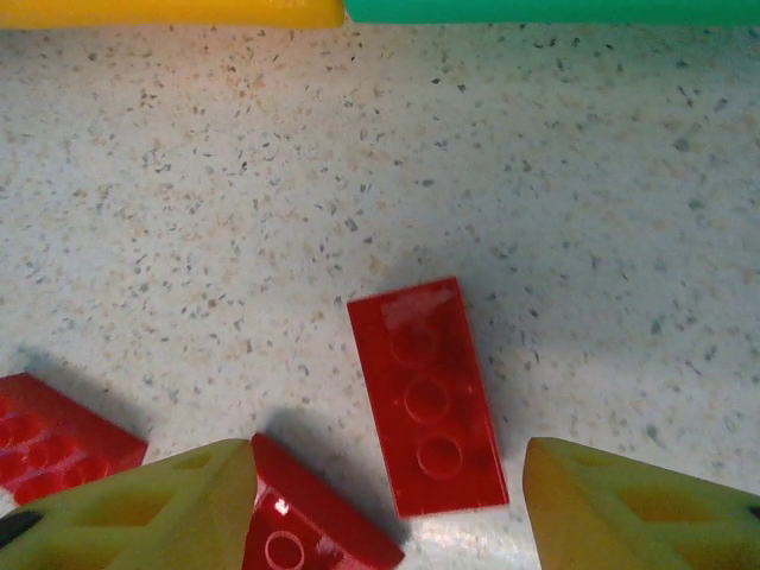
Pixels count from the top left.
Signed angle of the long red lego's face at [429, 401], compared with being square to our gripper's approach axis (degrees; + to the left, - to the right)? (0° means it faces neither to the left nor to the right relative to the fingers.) 14
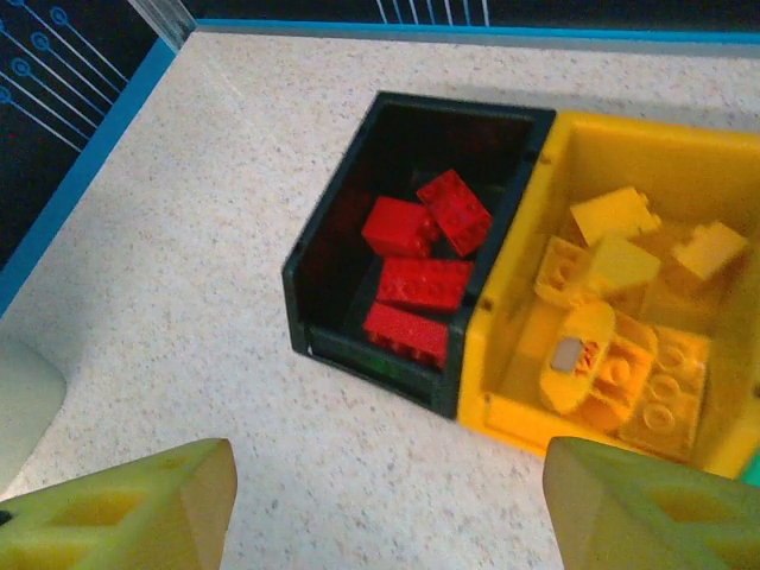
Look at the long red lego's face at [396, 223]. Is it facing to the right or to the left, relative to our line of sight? Left.
